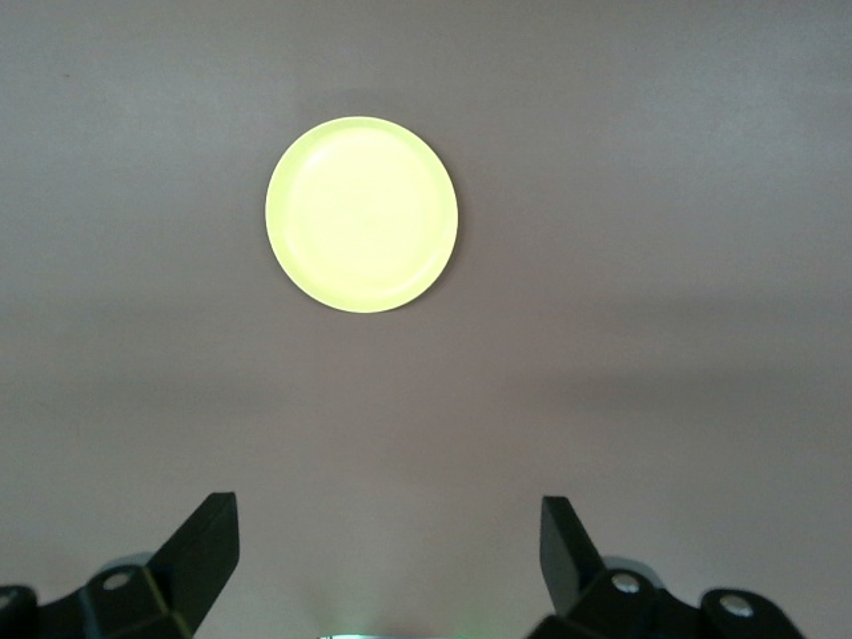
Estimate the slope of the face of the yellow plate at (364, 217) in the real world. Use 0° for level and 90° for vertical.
1 degree
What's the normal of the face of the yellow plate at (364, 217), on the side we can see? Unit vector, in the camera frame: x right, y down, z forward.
x=-0.06, y=0.25, z=-0.97
